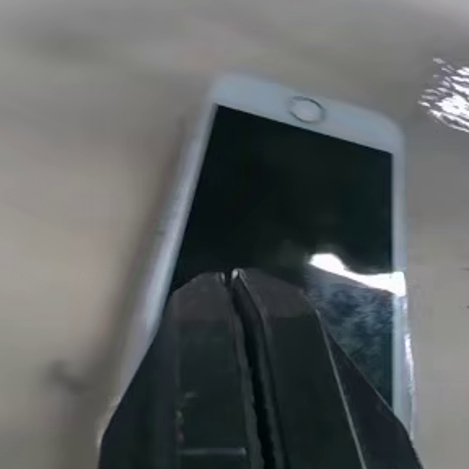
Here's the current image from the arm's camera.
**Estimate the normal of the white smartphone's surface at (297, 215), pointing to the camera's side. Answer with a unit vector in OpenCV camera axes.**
x=0.22, y=-0.64, z=-0.74

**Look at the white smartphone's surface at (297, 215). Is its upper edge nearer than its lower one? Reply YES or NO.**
NO

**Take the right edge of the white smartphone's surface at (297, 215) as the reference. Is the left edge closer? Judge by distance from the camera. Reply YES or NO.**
YES

